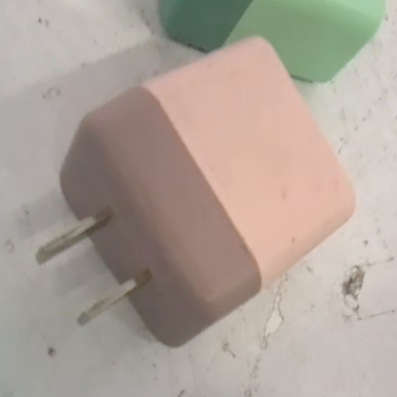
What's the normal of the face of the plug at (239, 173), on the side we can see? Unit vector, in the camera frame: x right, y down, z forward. x=0.40, y=-0.42, z=-0.81
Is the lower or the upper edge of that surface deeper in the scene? The upper edge
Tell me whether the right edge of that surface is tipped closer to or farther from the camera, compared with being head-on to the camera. Farther from the camera
